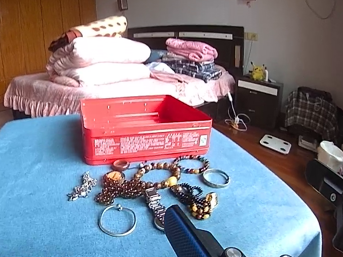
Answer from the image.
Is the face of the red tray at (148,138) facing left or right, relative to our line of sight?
right
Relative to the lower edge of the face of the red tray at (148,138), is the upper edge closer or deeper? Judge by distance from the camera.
closer
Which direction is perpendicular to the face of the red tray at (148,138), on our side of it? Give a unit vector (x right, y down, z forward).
(0.39, 0.32, -0.86)
